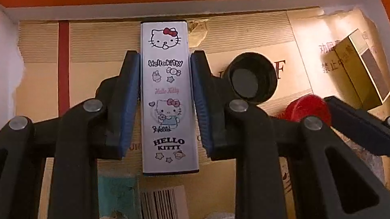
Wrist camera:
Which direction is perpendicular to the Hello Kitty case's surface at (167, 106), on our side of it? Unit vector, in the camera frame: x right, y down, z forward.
x=0.13, y=-0.12, z=-0.98

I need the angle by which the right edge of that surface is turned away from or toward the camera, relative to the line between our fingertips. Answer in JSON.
{"direction": "away", "degrees": 1}

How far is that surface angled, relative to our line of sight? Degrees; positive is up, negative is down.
7

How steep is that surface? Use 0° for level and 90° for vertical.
7°

